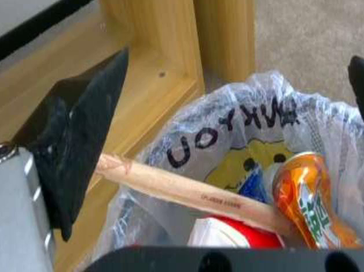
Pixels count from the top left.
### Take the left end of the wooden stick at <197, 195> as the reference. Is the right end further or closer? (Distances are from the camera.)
Further.

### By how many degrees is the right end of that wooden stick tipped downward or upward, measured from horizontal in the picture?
17 degrees down.

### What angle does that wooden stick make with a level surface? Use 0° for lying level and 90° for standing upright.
30 degrees.

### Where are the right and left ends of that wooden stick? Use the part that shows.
<297, 226> and <97, 163>

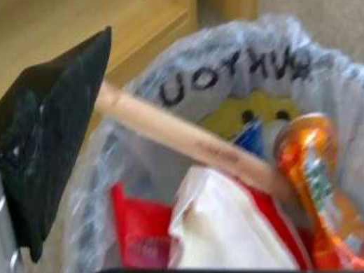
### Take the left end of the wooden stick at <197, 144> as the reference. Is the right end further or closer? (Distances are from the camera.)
Further.

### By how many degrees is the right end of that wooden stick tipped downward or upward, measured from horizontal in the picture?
26 degrees down.

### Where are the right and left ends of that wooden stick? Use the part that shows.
<299, 193> and <97, 95>

